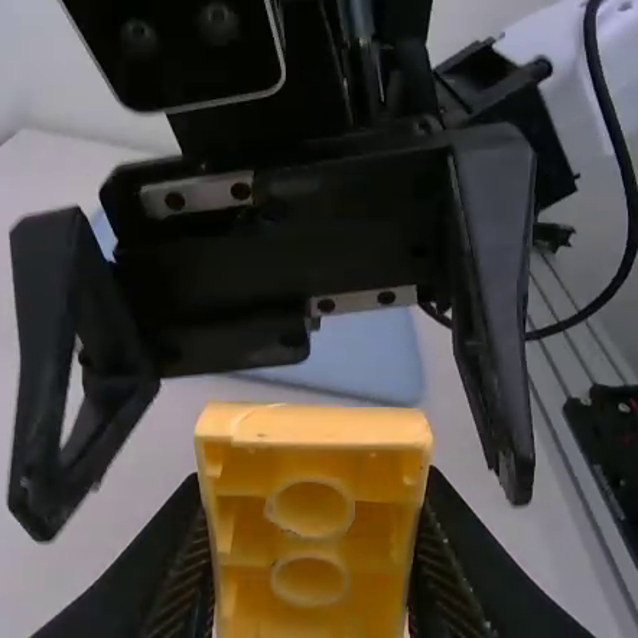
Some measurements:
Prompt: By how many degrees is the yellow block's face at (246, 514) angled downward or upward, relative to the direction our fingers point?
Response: 3 deg upward

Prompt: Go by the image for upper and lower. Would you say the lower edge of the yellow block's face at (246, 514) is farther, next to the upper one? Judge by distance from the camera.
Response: yes

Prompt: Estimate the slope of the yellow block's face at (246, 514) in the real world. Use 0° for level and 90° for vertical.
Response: 79 deg

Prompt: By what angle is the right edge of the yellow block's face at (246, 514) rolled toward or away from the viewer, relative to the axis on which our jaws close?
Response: 3 deg toward the viewer

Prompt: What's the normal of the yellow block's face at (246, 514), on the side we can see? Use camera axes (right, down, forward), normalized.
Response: [-0.04, 0.43, -0.90]

